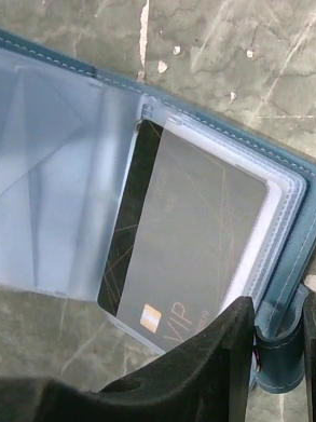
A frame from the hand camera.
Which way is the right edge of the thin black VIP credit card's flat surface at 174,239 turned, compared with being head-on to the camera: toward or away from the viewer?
Toward.
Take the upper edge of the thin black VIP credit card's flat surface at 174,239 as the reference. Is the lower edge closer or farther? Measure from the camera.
Farther.
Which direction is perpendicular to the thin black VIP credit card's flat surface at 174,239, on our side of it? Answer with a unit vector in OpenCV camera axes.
(-0.62, 0.16, -0.77)
